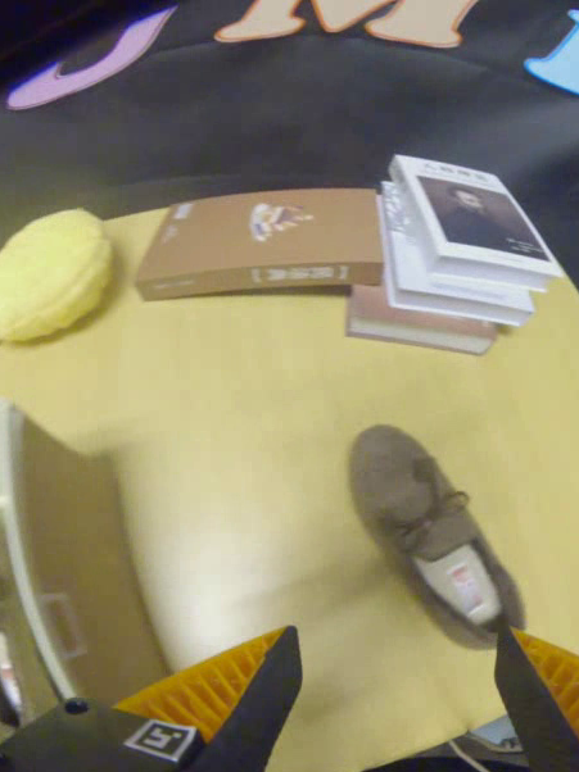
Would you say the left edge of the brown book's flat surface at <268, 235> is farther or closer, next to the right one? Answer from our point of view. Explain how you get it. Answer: Normal (right, down, forward): [-0.08, -0.47, -0.88]
Result: farther
